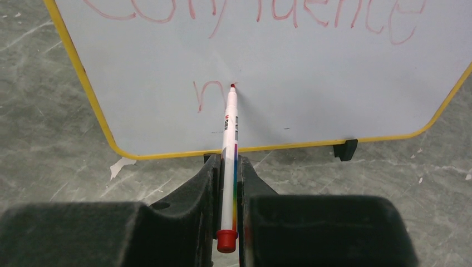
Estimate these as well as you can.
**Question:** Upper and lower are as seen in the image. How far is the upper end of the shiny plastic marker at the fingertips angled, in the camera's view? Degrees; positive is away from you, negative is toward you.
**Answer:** 48

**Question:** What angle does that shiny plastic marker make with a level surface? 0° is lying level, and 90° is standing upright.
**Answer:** 38 degrees.

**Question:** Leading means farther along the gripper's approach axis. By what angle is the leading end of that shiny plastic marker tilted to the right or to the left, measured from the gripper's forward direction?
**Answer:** Left by 1 degree.

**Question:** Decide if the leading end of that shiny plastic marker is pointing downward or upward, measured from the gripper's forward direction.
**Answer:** Down.

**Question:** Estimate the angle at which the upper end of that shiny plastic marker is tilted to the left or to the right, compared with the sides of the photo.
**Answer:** Right by 1 degree.

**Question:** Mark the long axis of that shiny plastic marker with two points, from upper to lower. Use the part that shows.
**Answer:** (231,84) and (227,252)

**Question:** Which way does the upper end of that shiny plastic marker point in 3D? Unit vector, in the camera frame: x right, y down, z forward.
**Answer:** (0.00, -0.65, 0.76)

